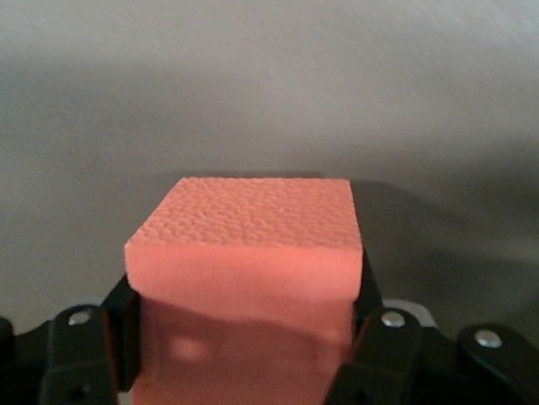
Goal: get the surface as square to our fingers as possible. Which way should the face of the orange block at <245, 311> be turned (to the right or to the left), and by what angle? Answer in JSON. {"turn": "right", "degrees": 3}
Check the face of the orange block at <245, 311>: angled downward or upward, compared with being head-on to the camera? Down.
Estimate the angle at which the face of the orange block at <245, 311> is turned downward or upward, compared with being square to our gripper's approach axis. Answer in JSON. {"direction": "down", "degrees": 4}
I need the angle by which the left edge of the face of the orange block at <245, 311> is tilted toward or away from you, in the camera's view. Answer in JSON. {"direction": "away", "degrees": 8}
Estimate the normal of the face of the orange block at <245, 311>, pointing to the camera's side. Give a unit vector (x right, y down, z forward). [-0.08, 0.36, -0.93]
